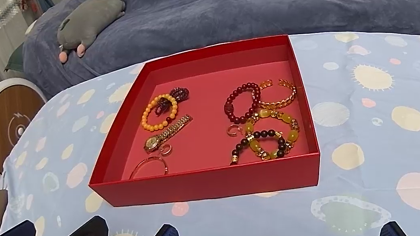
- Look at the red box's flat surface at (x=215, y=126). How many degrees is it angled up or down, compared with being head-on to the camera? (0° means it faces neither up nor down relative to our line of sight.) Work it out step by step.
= Normal (right, down, forward): (-0.30, -0.72, -0.63)
Result: 47 deg up.
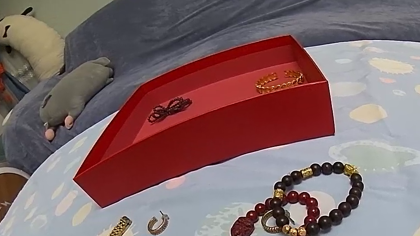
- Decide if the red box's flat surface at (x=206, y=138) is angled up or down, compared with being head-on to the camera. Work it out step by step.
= Normal (right, down, forward): (-0.08, 0.47, -0.88)
Result: Down.
